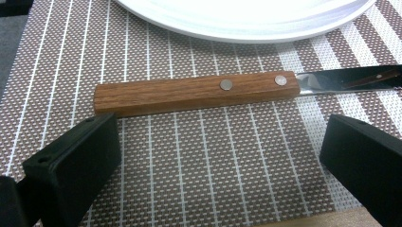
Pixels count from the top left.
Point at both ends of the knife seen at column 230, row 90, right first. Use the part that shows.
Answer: column 401, row 75 and column 93, row 102
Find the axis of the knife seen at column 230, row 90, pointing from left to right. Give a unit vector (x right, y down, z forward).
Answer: [0.99, -0.10, 0.12]
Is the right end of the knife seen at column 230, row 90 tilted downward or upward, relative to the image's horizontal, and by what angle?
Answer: 5° up
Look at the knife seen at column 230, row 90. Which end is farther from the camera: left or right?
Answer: right
